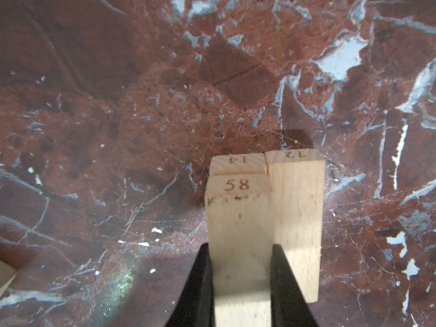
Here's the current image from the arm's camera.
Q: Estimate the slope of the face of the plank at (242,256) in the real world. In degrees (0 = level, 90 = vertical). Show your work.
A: Normal (right, down, forward): [-0.08, 0.41, -0.91]
Up: [-0.10, 0.39, -0.91]
Result: 2°.
